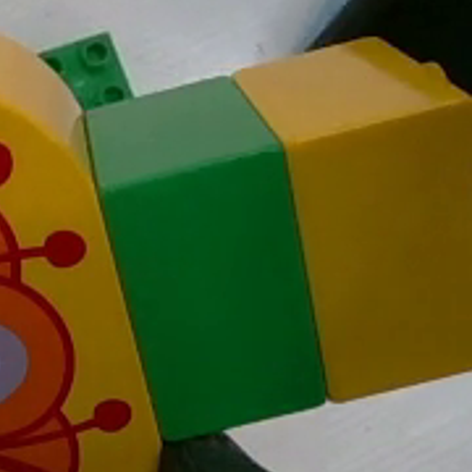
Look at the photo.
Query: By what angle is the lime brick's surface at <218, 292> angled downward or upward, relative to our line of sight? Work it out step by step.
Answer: Normal (right, down, forward): (0.15, 0.39, -0.91)
Result: downward by 27 deg
